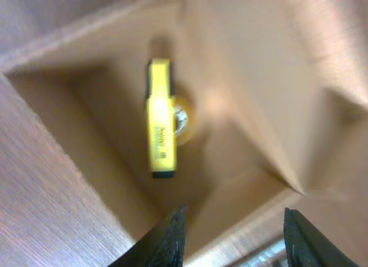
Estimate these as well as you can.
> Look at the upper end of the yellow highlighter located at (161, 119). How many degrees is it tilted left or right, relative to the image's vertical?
left by 2 deg
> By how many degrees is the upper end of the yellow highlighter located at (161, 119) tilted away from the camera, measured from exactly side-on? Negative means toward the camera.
-7
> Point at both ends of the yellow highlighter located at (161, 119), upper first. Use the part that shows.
(159, 59) and (163, 178)
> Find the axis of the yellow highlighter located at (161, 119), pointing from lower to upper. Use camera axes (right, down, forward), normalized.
[-0.02, -0.98, -0.18]
